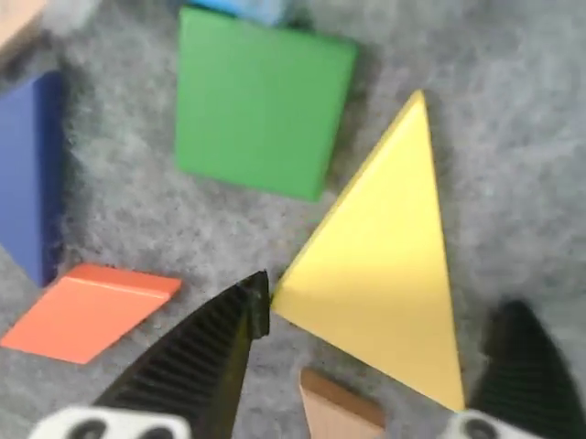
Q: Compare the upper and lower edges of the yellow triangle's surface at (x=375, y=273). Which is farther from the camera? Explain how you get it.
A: Normal (right, down, forward): [-0.15, 0.49, -0.86]
Result: lower
